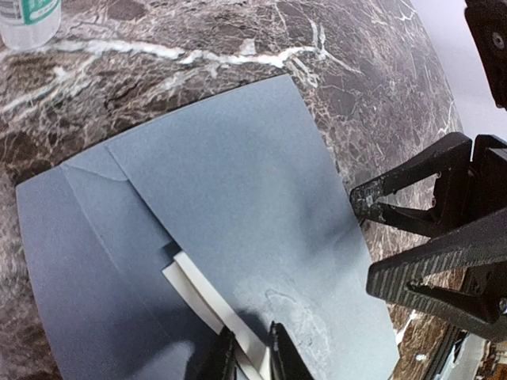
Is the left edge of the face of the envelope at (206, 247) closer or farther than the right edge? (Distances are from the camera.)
closer
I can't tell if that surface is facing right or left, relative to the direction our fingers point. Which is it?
right
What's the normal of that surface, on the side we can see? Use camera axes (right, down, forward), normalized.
[0.56, -0.13, -0.82]
